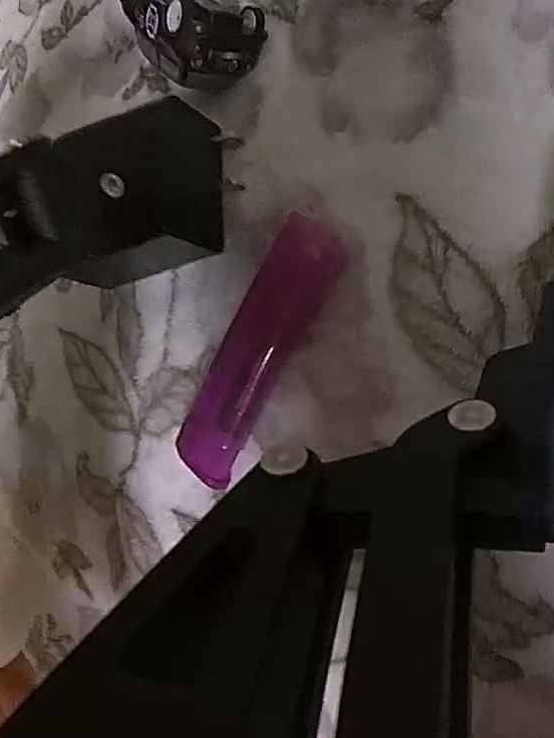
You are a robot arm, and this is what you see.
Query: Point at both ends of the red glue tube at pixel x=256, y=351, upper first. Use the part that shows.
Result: x=323, y=225 and x=197, y=479
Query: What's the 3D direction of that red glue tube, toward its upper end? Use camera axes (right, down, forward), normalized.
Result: [0.46, -0.82, -0.33]
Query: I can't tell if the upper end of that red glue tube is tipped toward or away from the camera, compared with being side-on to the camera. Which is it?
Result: Toward the camera.
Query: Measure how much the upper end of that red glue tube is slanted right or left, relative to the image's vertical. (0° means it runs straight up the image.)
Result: 27° right.
